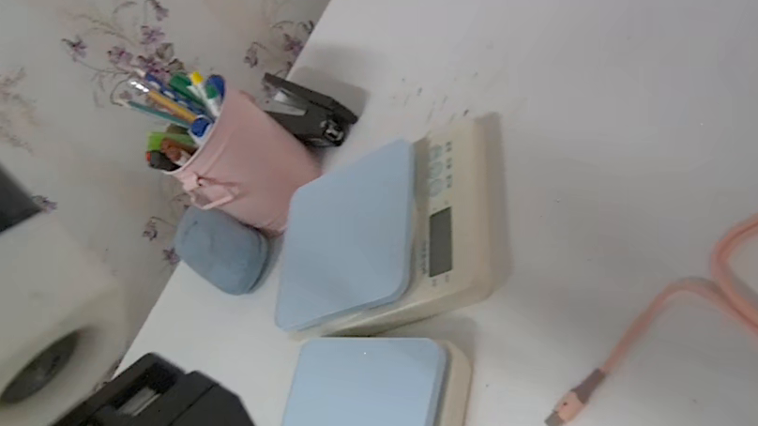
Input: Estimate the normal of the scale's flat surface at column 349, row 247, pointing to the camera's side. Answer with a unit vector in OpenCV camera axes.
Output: x=-0.61, y=-0.47, z=-0.64
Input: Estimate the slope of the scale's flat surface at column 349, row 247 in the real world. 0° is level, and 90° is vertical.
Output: 1°
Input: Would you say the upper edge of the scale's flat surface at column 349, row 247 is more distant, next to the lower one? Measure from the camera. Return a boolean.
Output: true
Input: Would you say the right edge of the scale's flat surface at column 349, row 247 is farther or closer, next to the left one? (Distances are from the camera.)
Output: closer
